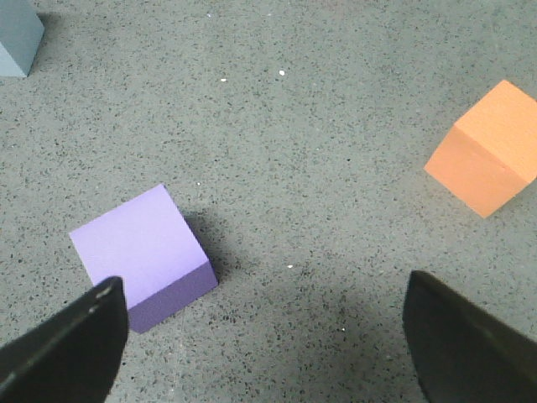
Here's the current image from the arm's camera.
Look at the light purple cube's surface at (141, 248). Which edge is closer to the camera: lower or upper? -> The lower edge.
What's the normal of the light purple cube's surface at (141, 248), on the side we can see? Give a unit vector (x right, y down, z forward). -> [0.03, -0.40, -0.92]
